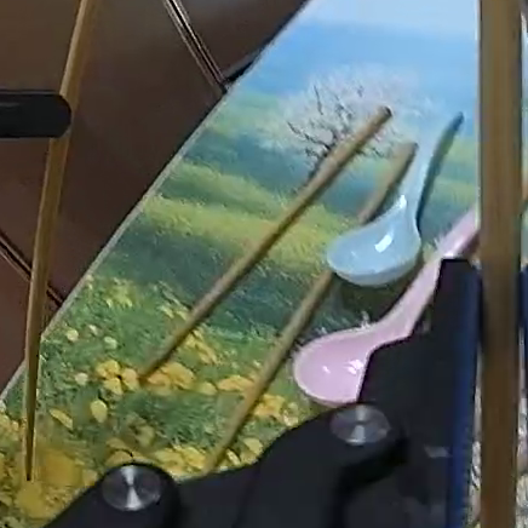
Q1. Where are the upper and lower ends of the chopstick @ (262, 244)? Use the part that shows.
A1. (387, 108) and (140, 380)

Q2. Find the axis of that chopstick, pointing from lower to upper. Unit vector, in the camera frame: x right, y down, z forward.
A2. (0.66, -0.73, 0.19)

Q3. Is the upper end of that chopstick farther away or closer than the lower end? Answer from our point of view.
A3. farther away

